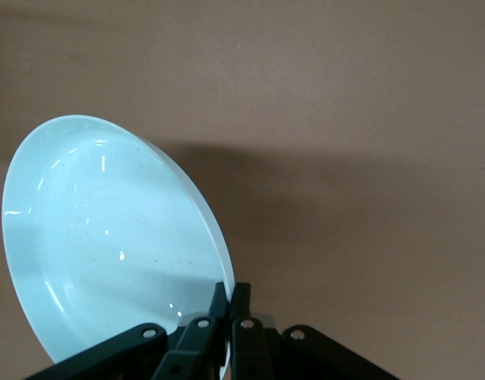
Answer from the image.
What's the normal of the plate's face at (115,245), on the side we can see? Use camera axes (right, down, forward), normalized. (-0.28, 0.23, -0.93)
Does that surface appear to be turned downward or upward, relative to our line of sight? Downward.
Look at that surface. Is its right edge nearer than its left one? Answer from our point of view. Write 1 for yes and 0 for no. 1
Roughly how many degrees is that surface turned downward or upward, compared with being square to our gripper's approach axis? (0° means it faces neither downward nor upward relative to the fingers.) Downward by 7°.
